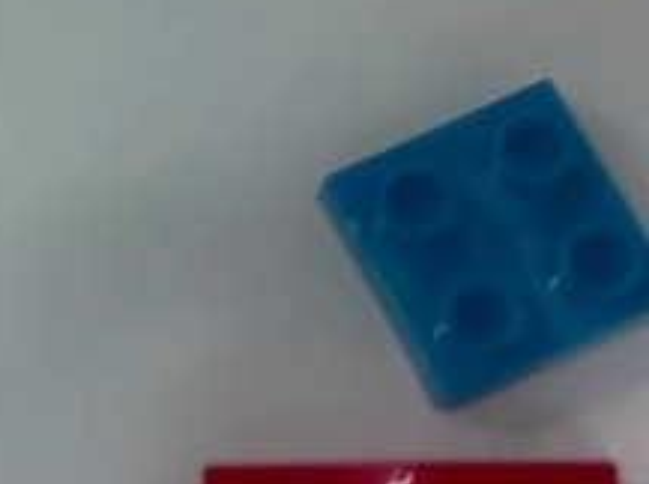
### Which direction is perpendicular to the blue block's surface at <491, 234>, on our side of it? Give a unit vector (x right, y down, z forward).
(0.09, -0.21, -0.97)

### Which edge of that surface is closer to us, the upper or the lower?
lower

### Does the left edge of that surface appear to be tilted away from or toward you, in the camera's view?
toward

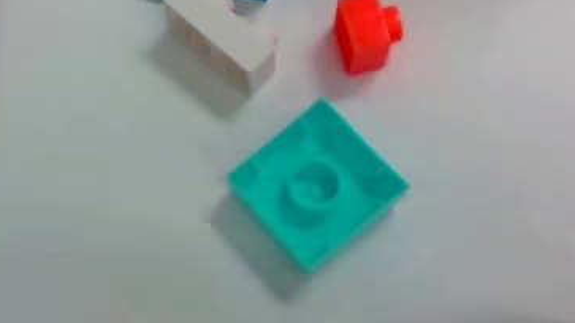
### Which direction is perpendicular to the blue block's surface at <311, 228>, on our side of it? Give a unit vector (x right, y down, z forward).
(-0.03, -0.24, -0.97)

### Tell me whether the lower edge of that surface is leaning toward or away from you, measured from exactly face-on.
toward

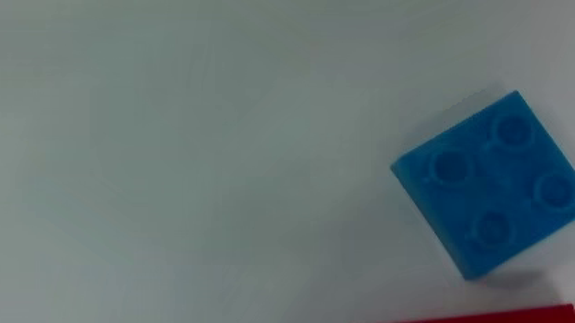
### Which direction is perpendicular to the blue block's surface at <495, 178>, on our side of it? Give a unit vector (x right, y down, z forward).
(0.06, -0.19, -0.98)

